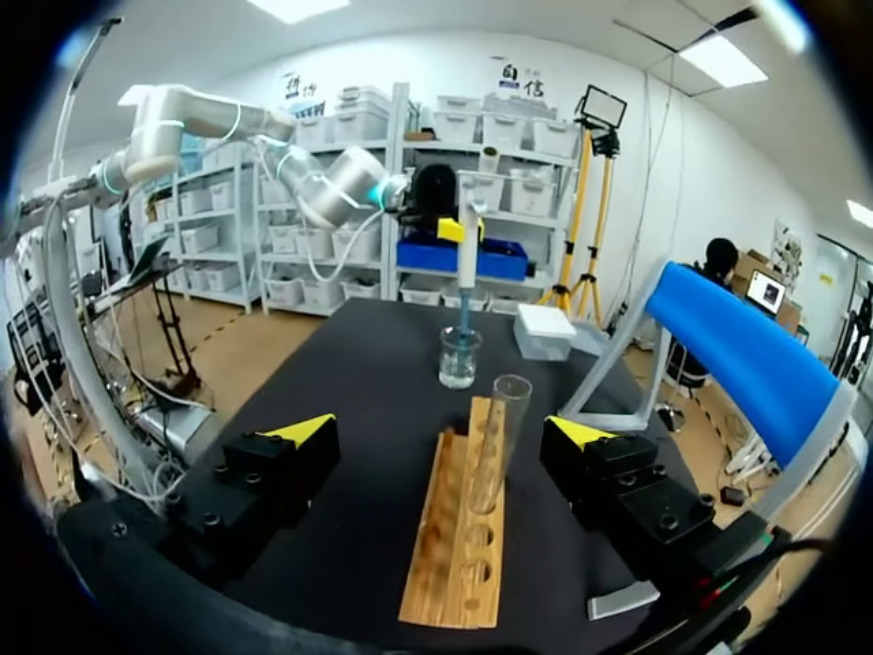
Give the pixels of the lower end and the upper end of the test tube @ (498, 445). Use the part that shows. (476, 513) and (517, 375)
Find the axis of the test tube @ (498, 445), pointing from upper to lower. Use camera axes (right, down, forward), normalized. [-0.05, 0.89, 0.45]
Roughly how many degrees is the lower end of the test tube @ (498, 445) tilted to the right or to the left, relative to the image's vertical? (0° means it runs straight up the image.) to the left by 16°
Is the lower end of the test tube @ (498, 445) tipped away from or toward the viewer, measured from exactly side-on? away from the viewer
